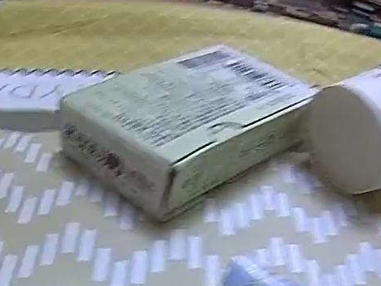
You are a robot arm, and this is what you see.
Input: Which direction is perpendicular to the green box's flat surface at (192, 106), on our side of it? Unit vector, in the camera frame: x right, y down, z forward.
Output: (0.15, -0.82, -0.55)
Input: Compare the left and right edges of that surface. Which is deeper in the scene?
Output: The right edge.
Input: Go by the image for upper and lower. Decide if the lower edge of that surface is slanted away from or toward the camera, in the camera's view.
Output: Toward the camera.
